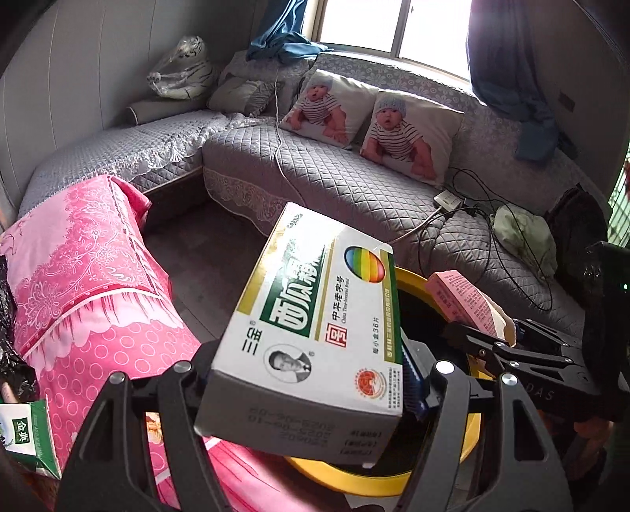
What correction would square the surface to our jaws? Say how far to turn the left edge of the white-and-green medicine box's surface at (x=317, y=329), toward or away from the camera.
Turn it 17 degrees away from the camera

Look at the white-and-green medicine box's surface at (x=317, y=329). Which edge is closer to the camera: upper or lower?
The lower edge

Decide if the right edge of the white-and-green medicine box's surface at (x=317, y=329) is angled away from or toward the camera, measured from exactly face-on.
Away from the camera

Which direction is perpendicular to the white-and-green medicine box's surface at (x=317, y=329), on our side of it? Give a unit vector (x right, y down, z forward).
(0.31, -0.67, -0.67)

